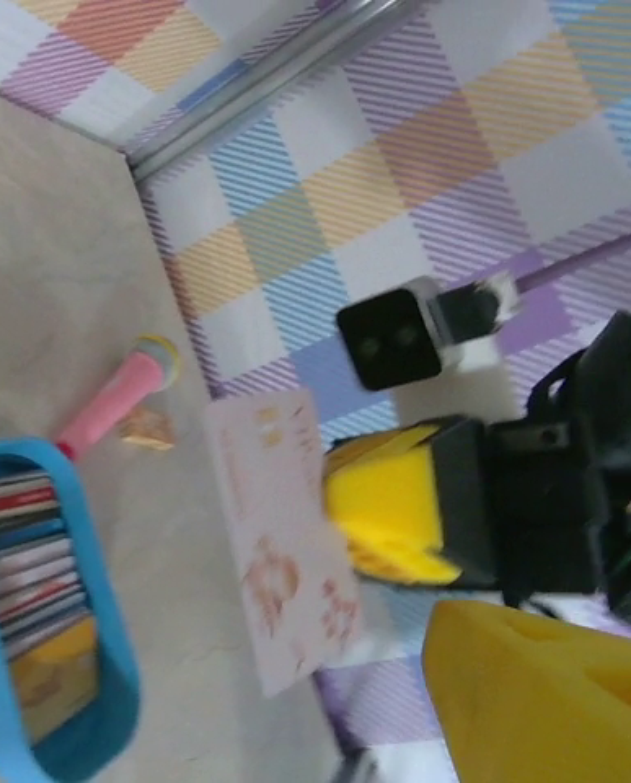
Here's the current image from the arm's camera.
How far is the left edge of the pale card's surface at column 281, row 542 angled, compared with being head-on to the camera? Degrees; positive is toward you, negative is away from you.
48
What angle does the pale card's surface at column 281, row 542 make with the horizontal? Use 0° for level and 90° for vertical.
22 deg
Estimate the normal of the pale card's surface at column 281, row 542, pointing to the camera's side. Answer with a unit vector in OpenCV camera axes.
(0.77, -0.19, -0.61)
